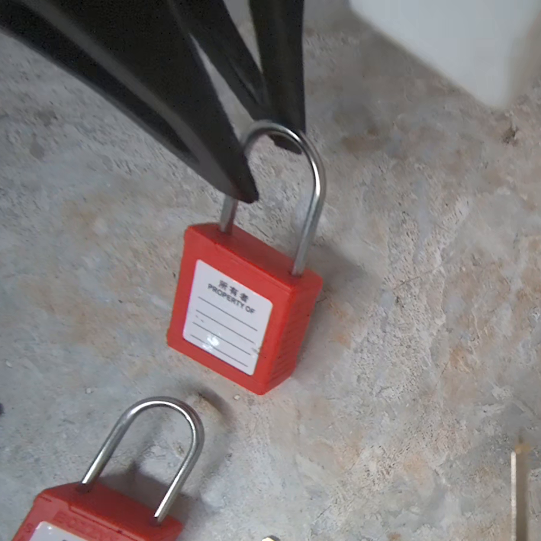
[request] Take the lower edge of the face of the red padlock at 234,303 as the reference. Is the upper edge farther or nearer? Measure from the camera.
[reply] nearer
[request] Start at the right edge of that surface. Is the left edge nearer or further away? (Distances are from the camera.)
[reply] further away
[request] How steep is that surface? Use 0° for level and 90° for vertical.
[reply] 32°
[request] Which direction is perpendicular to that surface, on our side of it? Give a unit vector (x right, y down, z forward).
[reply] (-0.46, 0.27, -0.84)
